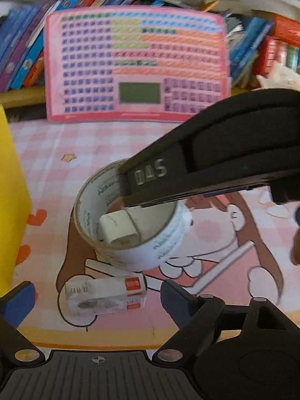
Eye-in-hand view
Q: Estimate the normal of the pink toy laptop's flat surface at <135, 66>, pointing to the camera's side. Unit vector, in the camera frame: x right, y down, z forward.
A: [0.09, 0.34, -0.94]
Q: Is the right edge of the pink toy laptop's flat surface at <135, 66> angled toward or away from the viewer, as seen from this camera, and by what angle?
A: Away from the viewer by 3°.
